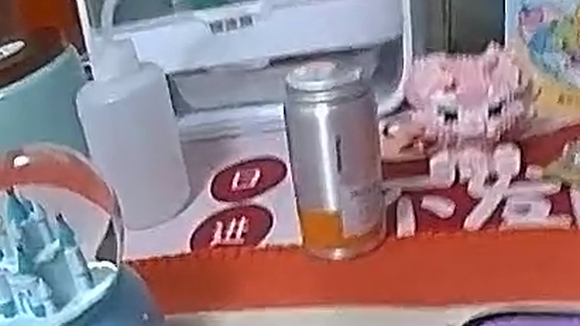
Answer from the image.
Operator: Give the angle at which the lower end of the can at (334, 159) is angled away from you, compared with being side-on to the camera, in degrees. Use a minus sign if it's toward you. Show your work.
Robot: Ends: lower (346, 258); upper (323, 60)
Axis, upper to lower (right, down, forward): (0.16, 0.93, 0.33)
Result: 20
